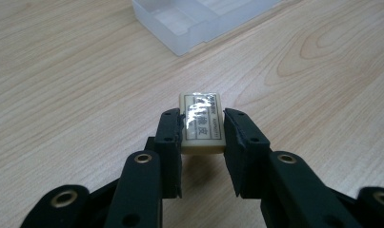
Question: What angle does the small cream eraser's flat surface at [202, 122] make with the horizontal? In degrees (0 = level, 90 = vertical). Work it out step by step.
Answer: Normal (right, down, forward): [0.01, -0.60, -0.80]
Up: [0.02, -0.52, -0.85]
Result: 5°

